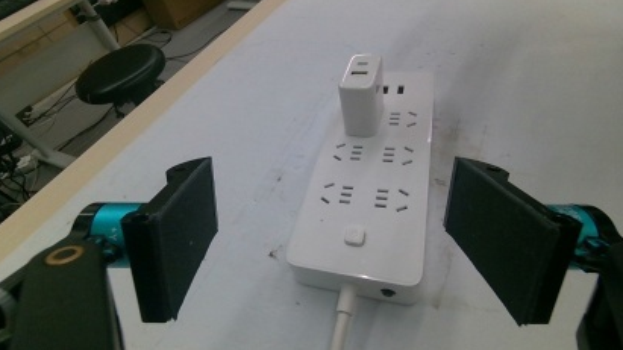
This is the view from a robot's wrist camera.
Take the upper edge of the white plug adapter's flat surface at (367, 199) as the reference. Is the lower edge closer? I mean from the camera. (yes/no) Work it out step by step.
Normal (right, down, forward): (-0.18, -0.65, -0.74)
Result: Yes
